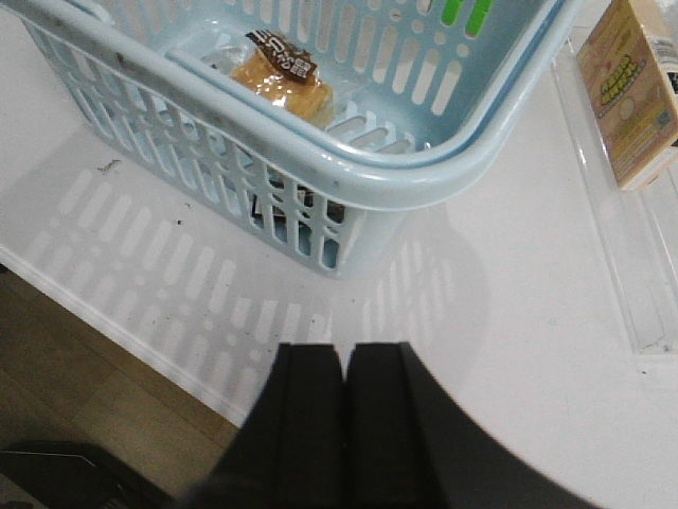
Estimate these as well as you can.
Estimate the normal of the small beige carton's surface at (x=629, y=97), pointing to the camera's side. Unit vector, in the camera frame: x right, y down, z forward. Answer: [-0.99, -0.03, -0.13]
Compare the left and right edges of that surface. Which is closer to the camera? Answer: The right edge.
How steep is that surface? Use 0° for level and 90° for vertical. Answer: 89°.
